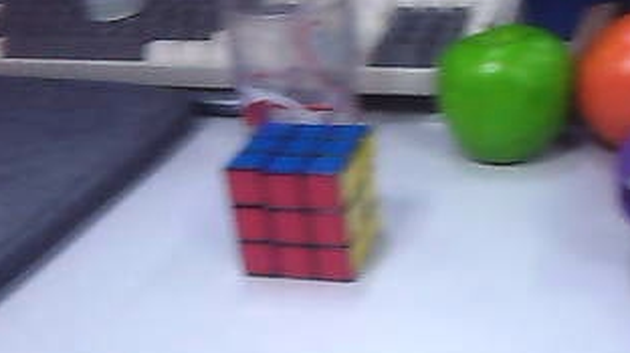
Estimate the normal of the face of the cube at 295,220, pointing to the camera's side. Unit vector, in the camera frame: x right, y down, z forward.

[-0.29, 0.42, -0.86]

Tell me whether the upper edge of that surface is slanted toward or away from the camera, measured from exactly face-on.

toward

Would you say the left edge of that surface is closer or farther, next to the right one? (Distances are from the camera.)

farther

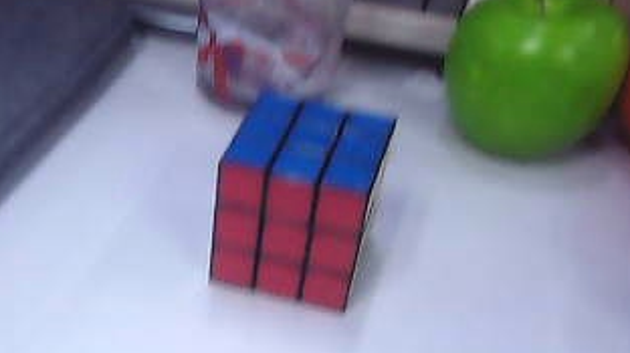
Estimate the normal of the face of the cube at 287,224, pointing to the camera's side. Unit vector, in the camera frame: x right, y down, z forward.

[-0.20, 0.50, -0.84]

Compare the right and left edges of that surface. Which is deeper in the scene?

left

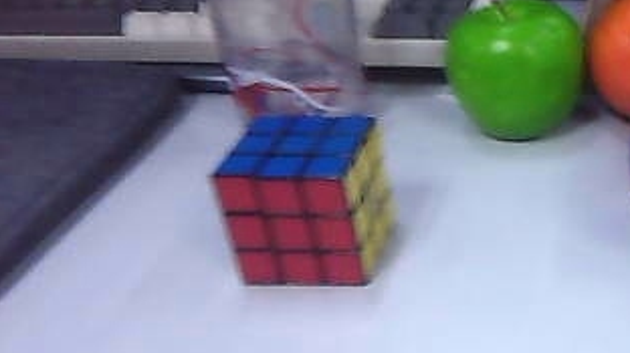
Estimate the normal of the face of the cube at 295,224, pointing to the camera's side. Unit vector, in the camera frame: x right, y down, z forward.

[-0.28, 0.51, -0.82]

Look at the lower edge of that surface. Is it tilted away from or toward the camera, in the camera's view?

away

